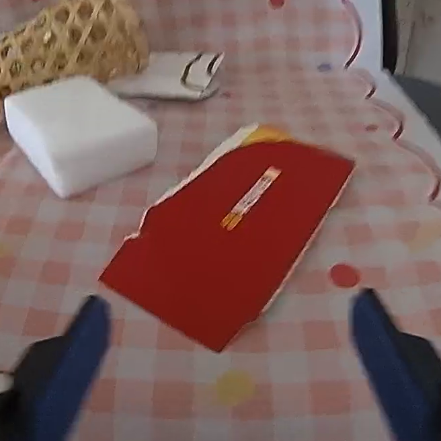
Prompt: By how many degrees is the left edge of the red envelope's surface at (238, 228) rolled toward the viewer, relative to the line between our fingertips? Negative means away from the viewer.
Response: 1

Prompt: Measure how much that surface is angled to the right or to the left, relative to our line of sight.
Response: 2 degrees right

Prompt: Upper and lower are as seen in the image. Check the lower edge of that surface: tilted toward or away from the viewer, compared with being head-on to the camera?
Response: toward

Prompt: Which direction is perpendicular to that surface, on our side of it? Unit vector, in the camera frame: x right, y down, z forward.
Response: x=0.00, y=-0.68, z=-0.73

